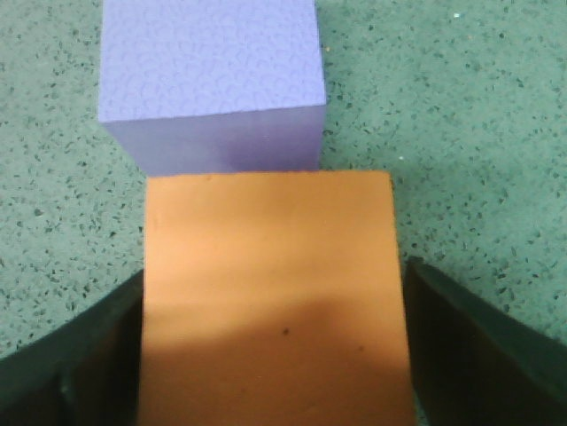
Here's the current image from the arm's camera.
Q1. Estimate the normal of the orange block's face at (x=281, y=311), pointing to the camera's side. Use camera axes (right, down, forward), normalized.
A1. [0.04, -0.24, -0.97]

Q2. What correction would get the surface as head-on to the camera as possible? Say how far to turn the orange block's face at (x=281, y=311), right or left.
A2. turn it 2° left

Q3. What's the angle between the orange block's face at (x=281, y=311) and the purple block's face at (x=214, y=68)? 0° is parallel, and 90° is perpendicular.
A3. 5°

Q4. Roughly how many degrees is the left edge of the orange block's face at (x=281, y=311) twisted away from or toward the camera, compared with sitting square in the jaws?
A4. 0°

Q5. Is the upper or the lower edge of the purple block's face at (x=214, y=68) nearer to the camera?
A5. the lower edge

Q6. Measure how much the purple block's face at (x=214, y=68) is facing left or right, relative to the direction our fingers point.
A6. 6° left

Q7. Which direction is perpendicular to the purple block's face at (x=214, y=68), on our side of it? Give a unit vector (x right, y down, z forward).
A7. [-0.05, -0.27, -0.96]

